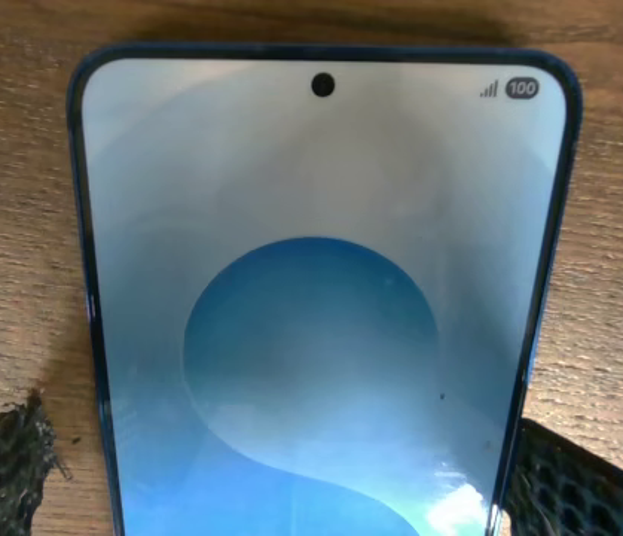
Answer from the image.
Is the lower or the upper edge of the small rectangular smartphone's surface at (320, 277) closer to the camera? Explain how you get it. Normal (right, down, forward): x=0.06, y=0.31, z=-0.95
Result: The upper edge.
